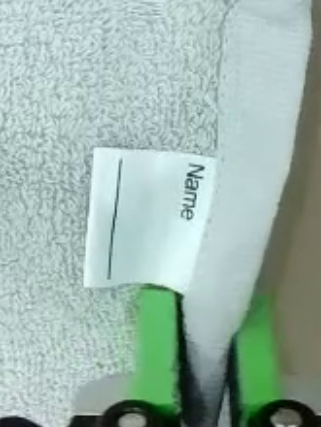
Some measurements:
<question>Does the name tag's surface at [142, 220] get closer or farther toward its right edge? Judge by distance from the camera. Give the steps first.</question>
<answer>Normal (right, down, forward): (-0.14, 0.26, -0.96)
Result: closer</answer>
